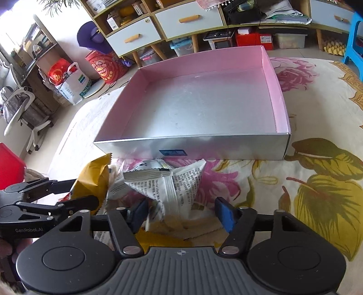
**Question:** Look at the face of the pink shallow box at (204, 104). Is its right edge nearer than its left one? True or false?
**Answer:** True

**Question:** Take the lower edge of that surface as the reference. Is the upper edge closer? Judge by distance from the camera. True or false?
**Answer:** False

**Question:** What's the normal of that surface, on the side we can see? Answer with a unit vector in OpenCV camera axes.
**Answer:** (-0.35, -0.54, -0.77)

